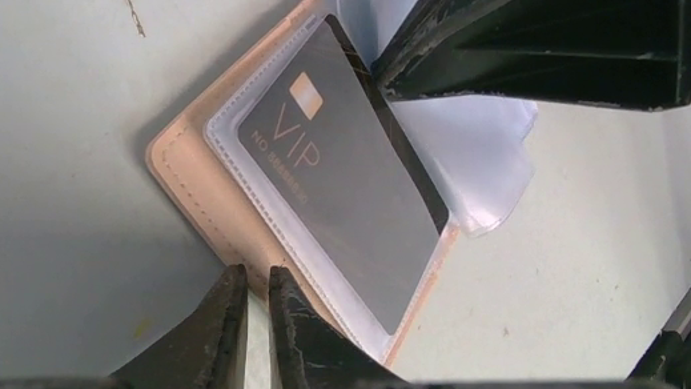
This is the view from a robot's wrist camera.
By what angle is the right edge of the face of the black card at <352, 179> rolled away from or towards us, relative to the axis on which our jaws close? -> 40° away from us.
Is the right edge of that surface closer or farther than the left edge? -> Farther.
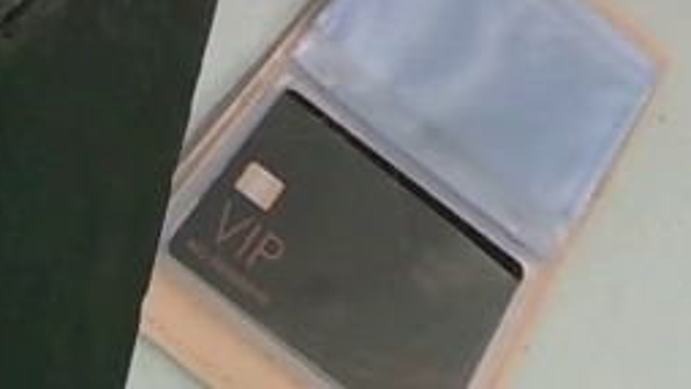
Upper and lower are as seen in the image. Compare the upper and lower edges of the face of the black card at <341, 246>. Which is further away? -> The upper edge.
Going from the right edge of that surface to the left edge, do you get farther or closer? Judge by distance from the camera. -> Closer.
